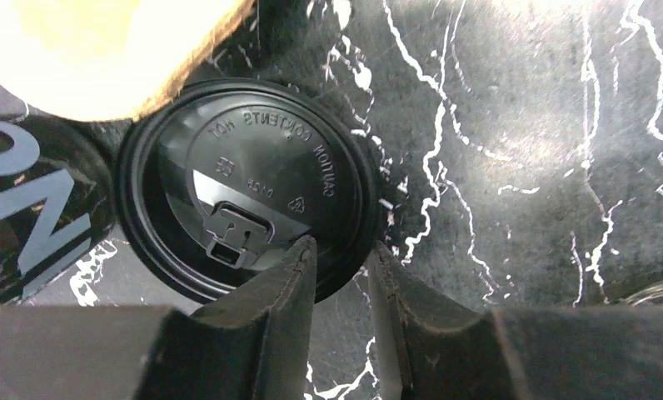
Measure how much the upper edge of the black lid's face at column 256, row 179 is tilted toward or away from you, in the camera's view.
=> Toward by 19°.
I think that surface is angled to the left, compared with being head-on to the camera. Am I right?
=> Yep.
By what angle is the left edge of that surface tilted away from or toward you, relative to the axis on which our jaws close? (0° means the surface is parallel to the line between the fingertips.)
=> Away by 9°.
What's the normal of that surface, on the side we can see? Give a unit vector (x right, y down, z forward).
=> x=-0.20, y=0.35, z=-0.91
